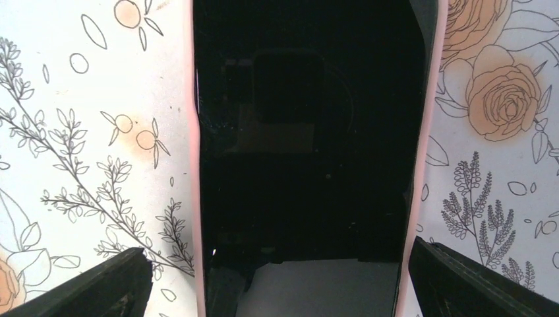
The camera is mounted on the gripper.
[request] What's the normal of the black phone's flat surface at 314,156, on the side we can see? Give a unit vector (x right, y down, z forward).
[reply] x=0.03, y=0.23, z=-0.97
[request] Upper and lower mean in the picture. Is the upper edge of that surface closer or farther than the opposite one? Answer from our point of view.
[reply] closer
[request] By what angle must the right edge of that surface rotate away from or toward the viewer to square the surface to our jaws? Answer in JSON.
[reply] {"turn": "toward", "degrees": 4}
